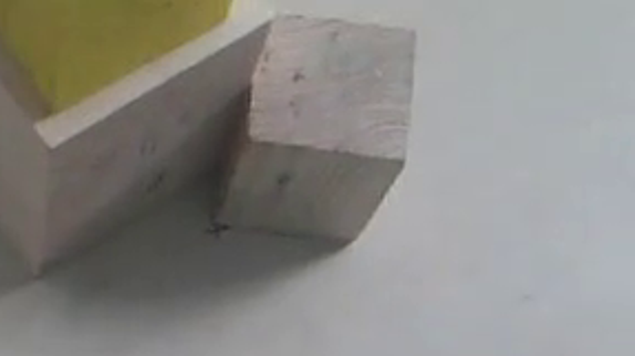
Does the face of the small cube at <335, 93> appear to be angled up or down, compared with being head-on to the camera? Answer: up
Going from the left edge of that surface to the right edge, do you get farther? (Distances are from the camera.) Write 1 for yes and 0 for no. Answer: 1
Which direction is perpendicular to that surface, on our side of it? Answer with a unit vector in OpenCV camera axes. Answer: (0.24, -0.54, -0.81)
